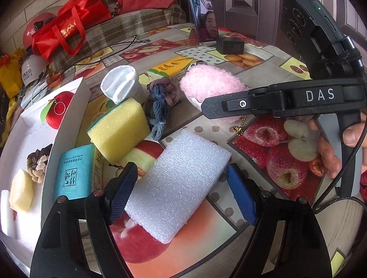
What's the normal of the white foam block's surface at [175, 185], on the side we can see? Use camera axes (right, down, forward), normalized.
x=-0.04, y=-0.52, z=-0.86
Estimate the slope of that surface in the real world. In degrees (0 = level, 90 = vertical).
4 degrees
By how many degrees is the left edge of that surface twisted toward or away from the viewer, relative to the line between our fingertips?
4 degrees away from the viewer
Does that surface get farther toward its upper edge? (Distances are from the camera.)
yes
